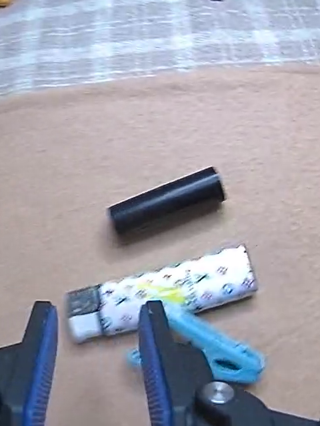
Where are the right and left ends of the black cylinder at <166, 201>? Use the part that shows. <221, 179> and <109, 224>
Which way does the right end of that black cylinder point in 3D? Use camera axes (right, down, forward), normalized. x=0.93, y=-0.37, z=-0.02
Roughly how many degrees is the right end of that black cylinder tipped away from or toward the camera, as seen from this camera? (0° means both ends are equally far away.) 0 degrees
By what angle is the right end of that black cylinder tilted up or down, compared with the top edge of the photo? 22 degrees up
